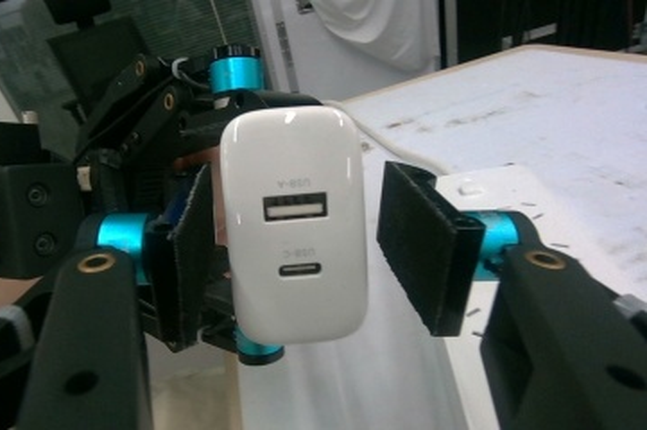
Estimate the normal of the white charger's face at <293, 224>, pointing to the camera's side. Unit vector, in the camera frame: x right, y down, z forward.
x=0.17, y=0.08, z=-0.98
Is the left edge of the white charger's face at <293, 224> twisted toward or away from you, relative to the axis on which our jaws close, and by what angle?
Toward by 1°.
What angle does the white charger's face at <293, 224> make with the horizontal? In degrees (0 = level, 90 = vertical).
65°.
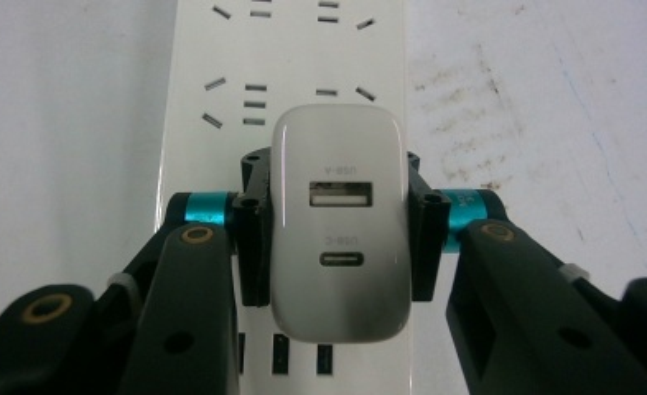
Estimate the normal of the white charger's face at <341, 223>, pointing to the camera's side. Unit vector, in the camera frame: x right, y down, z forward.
x=0.09, y=-0.15, z=-0.98
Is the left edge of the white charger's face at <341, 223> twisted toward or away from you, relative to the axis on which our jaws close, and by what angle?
Toward by 1°.
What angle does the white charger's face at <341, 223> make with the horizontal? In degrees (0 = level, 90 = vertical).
4°.
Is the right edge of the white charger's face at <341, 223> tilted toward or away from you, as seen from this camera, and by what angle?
Away by 8°.
